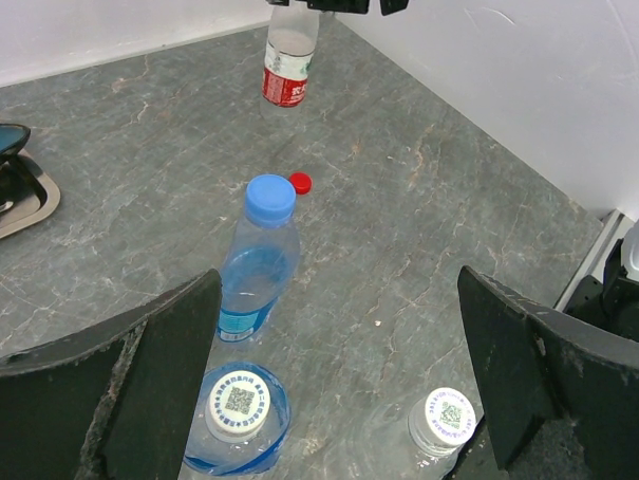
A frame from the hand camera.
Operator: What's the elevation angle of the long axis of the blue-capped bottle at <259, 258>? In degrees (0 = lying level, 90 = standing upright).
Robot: 79°
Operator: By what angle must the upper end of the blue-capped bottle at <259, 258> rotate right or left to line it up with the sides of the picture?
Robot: Turn it left by 14°
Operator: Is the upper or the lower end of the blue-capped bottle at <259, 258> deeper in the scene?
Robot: Lower
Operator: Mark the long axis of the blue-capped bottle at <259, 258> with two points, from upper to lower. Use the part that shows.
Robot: <281, 176> and <237, 343>
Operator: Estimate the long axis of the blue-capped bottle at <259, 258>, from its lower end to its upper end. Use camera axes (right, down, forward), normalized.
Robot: (0.26, -0.69, -0.67)
